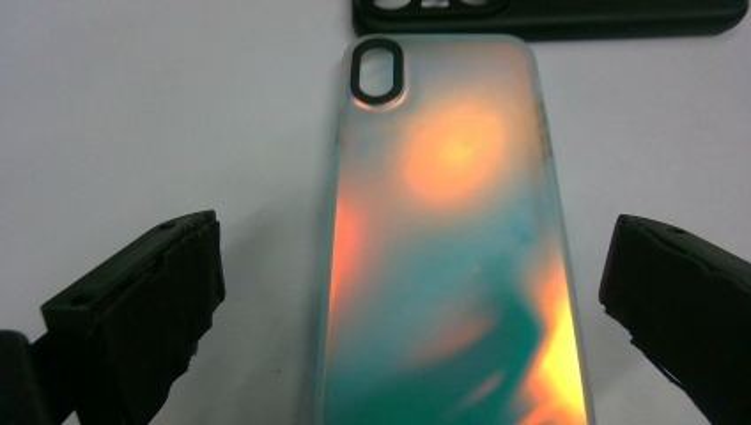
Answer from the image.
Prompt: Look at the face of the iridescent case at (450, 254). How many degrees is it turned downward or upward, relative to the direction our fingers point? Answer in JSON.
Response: {"direction": "up", "degrees": 38}

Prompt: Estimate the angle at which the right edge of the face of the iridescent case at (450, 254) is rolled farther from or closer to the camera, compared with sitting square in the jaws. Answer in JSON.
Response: {"direction": "none", "degrees": 0}

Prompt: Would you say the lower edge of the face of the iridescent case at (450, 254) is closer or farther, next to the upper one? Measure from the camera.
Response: closer

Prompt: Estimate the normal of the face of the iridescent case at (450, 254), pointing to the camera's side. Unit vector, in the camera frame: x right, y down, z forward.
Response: x=-0.01, y=-0.36, z=-0.93

